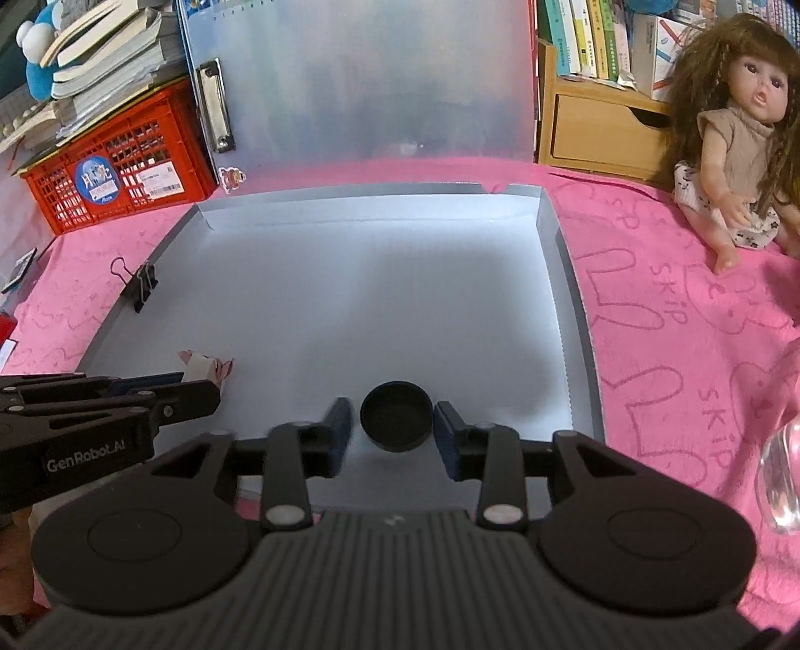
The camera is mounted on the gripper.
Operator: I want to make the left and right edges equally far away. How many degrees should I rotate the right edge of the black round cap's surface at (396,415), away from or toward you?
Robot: turn it 2 degrees away from me
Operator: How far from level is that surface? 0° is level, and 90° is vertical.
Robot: 41 degrees
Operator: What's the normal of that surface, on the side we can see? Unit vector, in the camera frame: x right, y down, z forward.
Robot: [-0.02, 0.05, -1.00]
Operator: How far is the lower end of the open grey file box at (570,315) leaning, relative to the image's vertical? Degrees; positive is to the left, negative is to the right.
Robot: -11
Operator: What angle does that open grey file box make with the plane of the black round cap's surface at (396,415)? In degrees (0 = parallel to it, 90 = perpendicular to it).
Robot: 40 degrees
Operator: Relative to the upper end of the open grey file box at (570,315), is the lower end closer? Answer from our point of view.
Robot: yes
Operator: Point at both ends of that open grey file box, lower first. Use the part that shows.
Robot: (589,444) and (538,189)
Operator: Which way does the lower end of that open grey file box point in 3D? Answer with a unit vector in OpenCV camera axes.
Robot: [-0.13, 0.78, -0.61]
